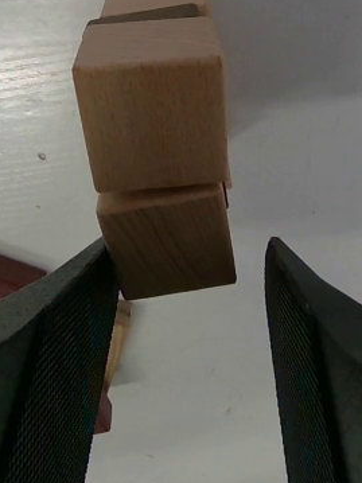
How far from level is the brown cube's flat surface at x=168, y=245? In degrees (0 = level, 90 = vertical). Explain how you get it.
Normal (right, down, forward): (0.00, 0.65, -0.76)
Up: (0.04, 0.63, -0.78)
Result: 2°
